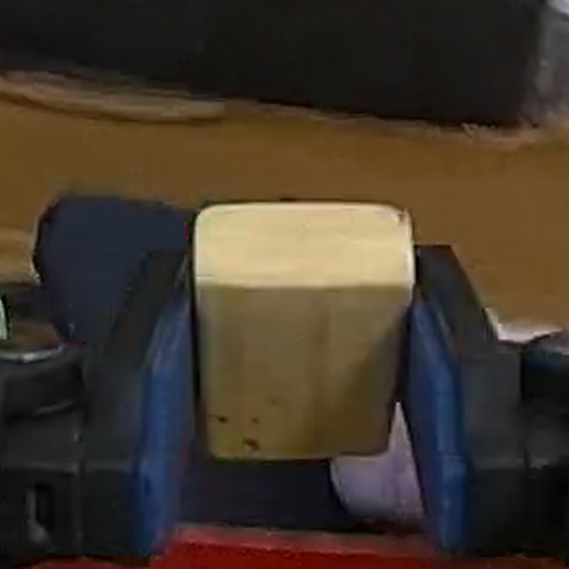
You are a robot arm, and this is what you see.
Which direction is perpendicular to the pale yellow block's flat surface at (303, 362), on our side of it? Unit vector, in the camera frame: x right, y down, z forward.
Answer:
(-0.01, 0.53, -0.85)
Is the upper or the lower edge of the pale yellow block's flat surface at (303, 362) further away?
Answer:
lower
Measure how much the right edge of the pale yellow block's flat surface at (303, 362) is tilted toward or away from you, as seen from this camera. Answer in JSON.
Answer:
{"direction": "none", "degrees": 0}
